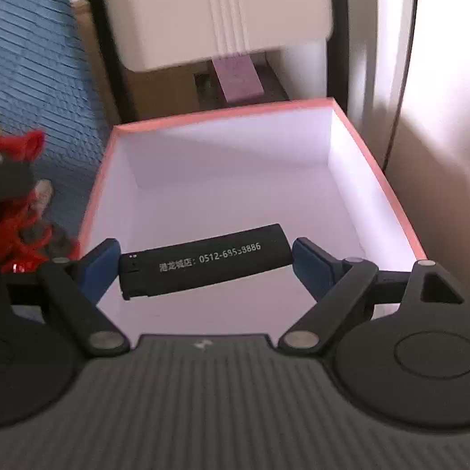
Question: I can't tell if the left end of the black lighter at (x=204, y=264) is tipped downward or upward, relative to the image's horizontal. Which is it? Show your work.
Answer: Ends: left (x=118, y=281); right (x=289, y=242)
Result: Down.

